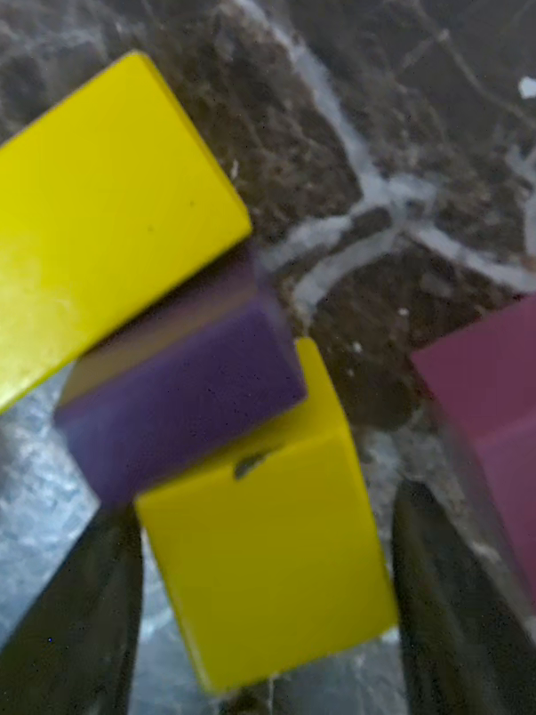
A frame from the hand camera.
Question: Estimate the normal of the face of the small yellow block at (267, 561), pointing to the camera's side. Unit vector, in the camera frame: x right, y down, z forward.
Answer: (0.06, 0.40, -0.91)

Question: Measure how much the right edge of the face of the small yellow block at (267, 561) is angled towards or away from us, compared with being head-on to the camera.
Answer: 5 degrees away from us

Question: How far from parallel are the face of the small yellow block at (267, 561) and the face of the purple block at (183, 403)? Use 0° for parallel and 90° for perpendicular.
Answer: 2 degrees

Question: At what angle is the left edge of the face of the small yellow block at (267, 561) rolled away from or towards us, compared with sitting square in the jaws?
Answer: 4 degrees towards us

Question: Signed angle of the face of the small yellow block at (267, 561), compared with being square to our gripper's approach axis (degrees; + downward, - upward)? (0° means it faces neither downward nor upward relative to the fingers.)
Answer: -18

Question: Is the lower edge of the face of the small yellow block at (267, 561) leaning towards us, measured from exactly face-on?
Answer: No

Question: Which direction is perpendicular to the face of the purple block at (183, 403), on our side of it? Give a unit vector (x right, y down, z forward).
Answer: (0.04, 0.42, -0.91)

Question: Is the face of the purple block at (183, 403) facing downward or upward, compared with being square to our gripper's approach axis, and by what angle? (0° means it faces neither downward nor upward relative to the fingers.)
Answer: 17 degrees upward

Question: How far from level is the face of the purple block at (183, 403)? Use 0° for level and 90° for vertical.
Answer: 3 degrees

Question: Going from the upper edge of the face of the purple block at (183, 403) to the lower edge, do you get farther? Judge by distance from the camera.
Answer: Yes

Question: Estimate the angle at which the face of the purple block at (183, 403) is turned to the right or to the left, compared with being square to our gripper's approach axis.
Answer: 3 degrees to the right

